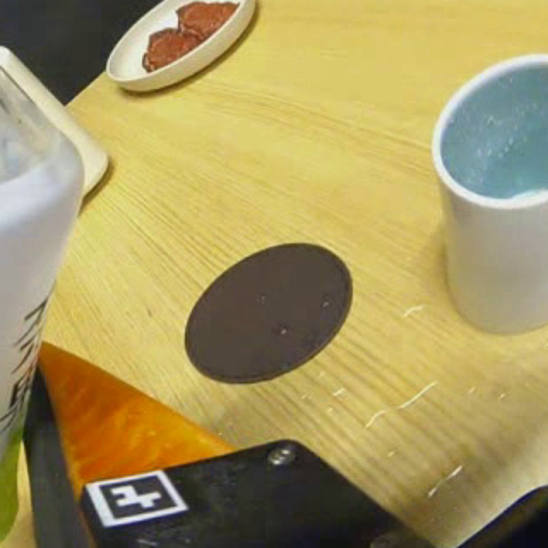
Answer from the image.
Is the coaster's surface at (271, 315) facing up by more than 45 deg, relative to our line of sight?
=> No
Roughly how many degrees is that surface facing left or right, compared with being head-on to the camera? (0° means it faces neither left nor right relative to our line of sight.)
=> 21 deg left
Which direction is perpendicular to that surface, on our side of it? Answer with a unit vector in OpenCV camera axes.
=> x=-0.32, y=-0.57, z=-0.75
